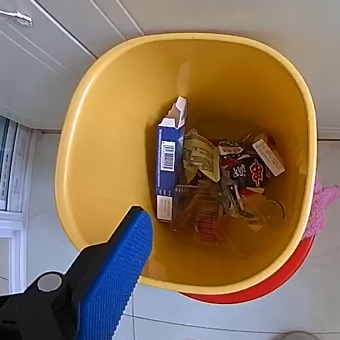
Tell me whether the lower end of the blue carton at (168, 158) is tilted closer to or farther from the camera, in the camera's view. farther
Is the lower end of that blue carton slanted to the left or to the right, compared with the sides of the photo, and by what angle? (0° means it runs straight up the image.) left by 7°
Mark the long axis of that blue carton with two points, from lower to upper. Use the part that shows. (161, 221) and (177, 96)
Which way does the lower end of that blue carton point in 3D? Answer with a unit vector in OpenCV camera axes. (-0.12, 0.87, 0.48)
